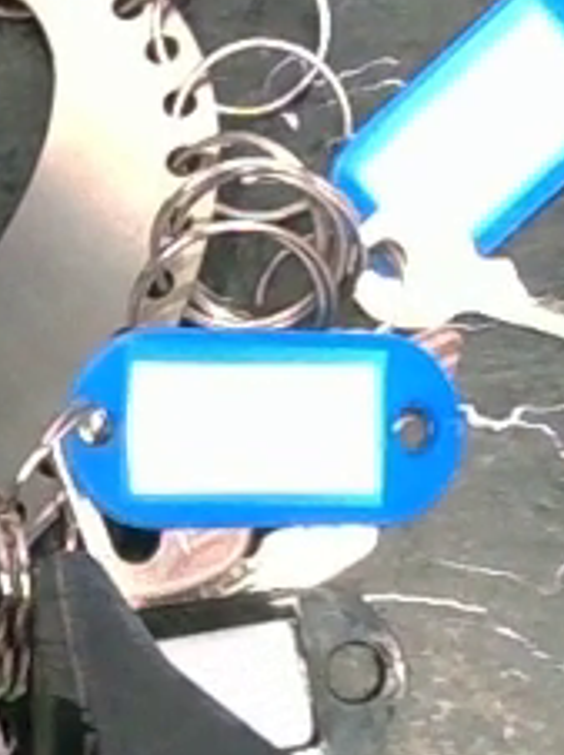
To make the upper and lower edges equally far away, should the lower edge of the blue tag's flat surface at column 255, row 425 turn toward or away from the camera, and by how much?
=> Turn it 2° away from the camera
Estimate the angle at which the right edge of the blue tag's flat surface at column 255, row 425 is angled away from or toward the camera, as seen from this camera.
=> 22° away from the camera
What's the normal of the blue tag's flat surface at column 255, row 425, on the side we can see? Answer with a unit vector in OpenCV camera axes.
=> x=0.40, y=-0.07, z=-0.92
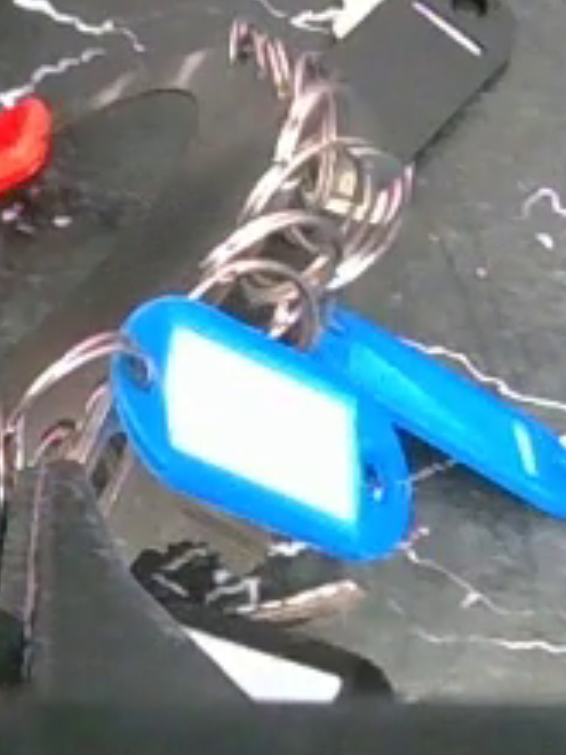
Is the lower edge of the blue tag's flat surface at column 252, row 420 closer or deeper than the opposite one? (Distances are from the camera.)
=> Closer
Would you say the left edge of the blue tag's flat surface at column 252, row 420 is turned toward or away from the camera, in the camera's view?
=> Toward the camera
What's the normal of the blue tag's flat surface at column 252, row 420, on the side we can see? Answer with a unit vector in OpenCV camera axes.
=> x=0.65, y=-0.22, z=-0.73
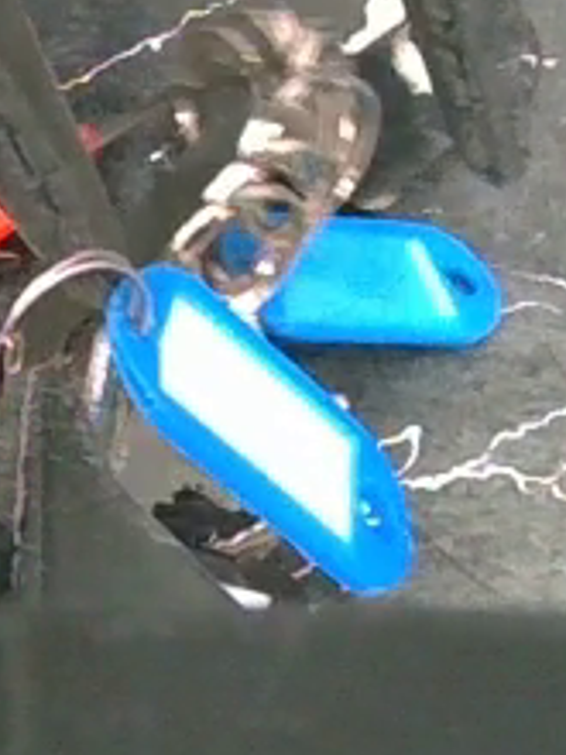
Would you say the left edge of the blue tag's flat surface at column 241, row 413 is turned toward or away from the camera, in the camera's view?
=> Toward the camera
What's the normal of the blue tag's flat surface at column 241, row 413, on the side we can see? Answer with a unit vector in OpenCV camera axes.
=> x=0.73, y=-0.37, z=-0.57
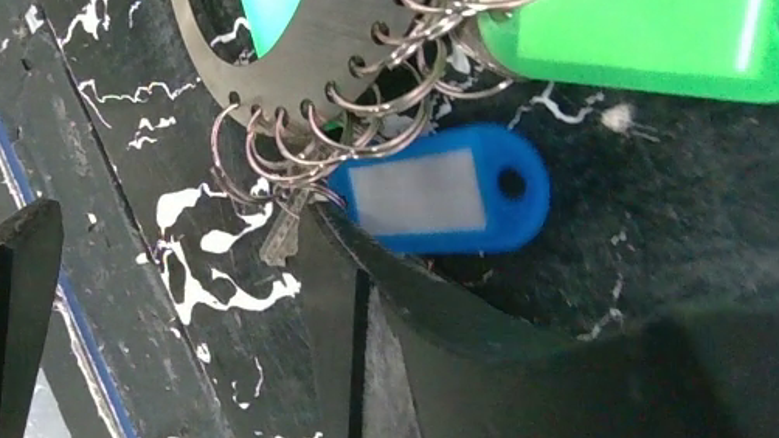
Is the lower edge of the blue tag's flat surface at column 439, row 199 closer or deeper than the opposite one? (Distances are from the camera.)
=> Deeper
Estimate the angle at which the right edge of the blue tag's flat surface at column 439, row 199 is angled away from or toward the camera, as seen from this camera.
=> 32° toward the camera
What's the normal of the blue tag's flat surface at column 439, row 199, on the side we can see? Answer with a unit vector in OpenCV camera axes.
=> x=-0.57, y=0.32, z=-0.76
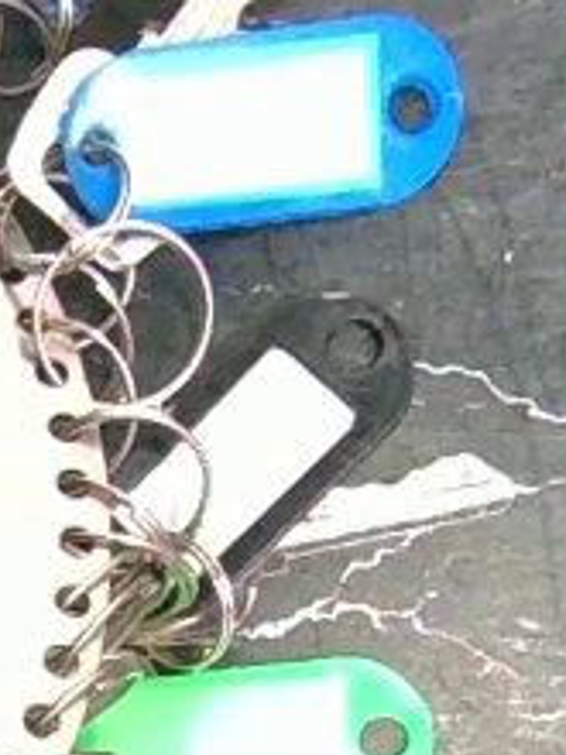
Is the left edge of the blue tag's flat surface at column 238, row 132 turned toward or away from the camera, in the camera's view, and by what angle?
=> 1° toward the camera
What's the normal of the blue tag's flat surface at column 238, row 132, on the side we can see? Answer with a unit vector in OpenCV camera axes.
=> x=0.05, y=-0.17, z=-0.98
